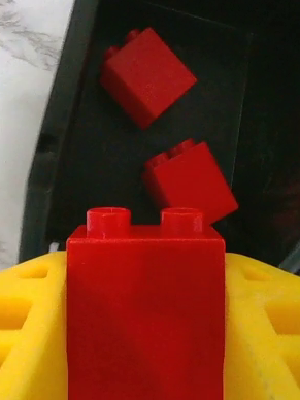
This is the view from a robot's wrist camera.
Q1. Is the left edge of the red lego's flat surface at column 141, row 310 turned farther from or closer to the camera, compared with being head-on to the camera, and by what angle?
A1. 0 degrees

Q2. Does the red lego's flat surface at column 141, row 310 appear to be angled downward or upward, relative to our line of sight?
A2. downward

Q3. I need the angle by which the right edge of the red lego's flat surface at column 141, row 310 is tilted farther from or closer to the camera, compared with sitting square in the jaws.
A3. 1 degree farther from the camera

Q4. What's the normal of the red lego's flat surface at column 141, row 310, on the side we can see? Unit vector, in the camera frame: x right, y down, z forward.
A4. x=0.03, y=0.14, z=-0.99

